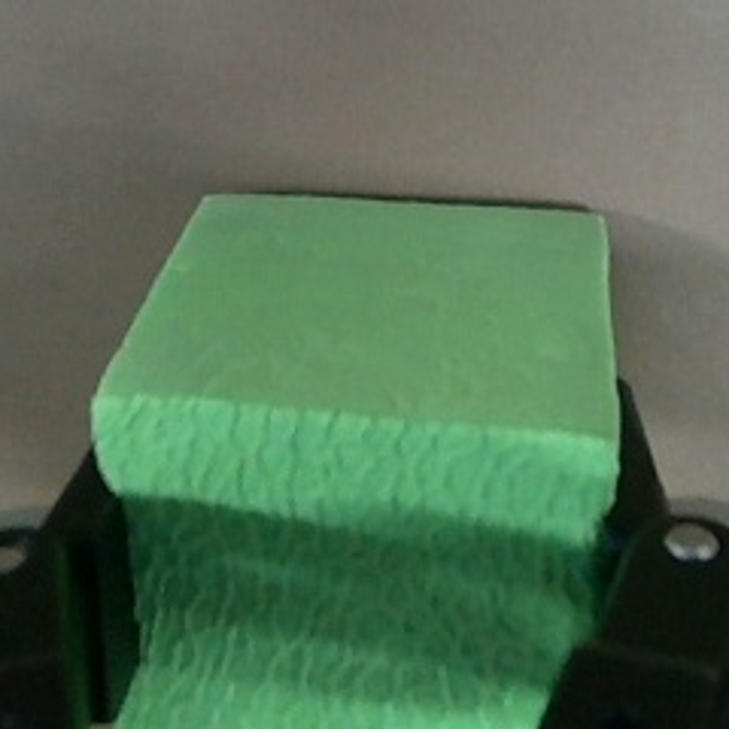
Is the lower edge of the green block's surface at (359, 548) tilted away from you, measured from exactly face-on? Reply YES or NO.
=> YES
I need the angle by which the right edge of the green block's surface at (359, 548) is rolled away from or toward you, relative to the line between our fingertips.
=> Toward me by 5 deg.
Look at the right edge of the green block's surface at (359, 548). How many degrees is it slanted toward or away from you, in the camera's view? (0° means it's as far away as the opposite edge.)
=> Toward me by 10 deg.
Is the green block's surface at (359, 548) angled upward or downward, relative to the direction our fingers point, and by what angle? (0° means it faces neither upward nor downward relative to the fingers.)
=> Downward by 5 deg.
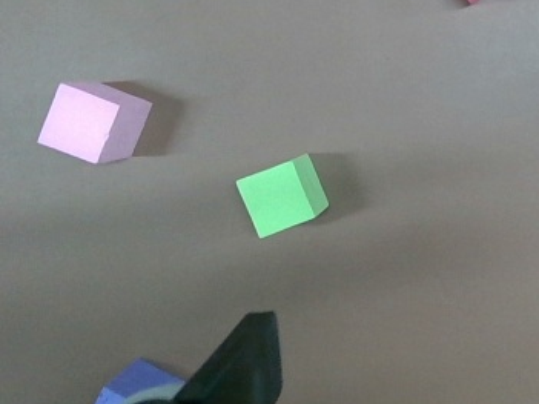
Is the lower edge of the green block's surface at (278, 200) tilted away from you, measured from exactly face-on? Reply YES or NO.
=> YES
